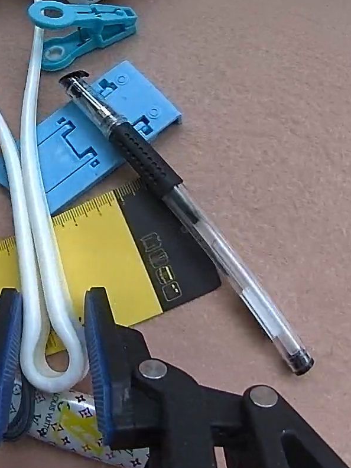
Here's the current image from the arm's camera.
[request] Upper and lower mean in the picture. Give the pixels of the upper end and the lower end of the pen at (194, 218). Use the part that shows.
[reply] (64, 75) and (306, 372)
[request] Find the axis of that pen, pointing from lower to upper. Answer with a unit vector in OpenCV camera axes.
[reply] x=-0.63, y=-0.77, z=0.05
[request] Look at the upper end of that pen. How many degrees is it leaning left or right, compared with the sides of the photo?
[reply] left by 39°
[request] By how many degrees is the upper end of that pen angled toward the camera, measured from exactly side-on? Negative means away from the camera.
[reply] -4
